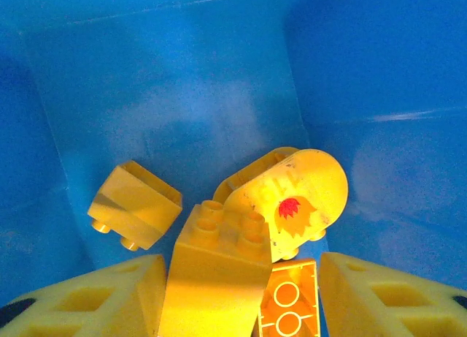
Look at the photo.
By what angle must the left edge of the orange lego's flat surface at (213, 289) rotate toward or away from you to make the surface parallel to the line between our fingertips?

turn it away from me by 2°

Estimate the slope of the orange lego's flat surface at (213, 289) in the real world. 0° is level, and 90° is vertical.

11°

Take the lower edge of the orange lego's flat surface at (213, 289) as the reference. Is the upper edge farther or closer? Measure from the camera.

closer

